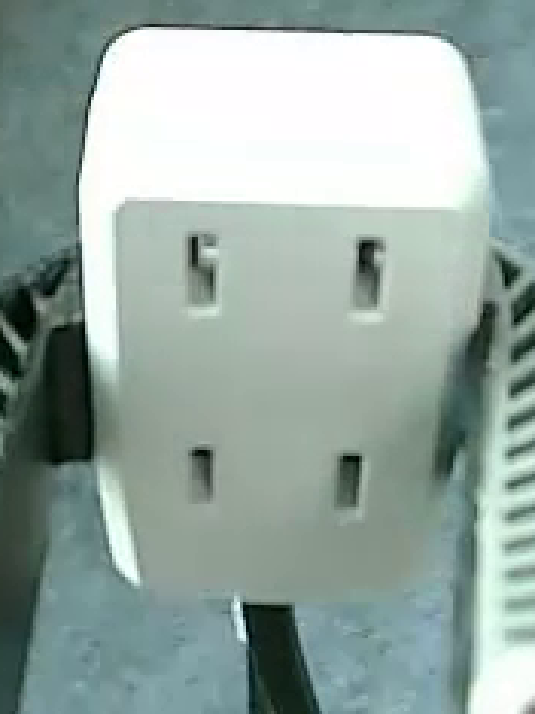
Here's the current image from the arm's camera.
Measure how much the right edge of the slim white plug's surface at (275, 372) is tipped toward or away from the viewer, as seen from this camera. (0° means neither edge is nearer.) Toward the viewer by 4°.
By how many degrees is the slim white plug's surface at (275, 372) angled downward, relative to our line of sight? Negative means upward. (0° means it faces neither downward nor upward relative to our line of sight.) 41
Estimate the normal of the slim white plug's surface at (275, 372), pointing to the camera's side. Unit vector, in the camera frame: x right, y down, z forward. x=-0.06, y=0.65, z=-0.76
